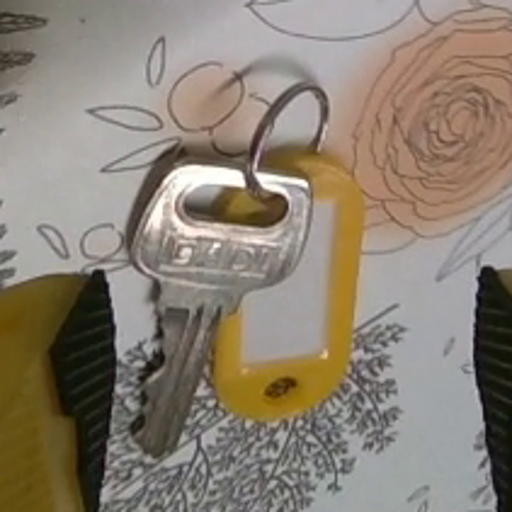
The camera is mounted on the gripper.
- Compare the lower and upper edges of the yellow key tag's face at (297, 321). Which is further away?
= lower
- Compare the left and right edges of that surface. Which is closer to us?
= left
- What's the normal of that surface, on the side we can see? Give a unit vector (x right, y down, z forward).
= x=0.29, y=0.62, z=-0.73
